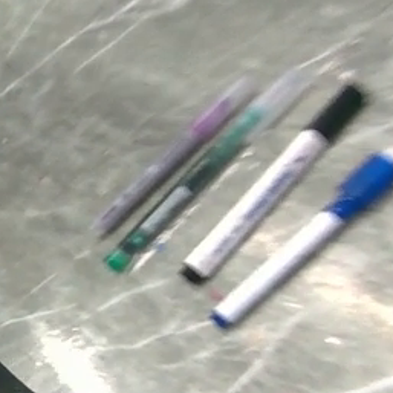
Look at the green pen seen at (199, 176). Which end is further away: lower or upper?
upper
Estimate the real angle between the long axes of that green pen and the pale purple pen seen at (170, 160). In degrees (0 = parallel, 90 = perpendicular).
2 degrees
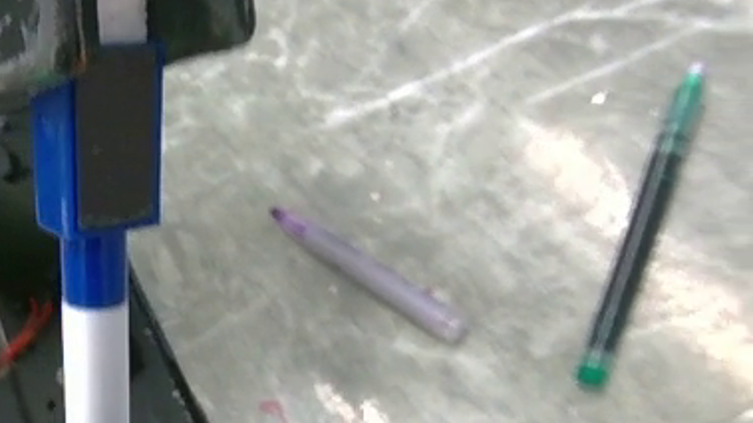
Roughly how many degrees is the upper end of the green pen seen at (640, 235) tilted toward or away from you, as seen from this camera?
19 degrees away
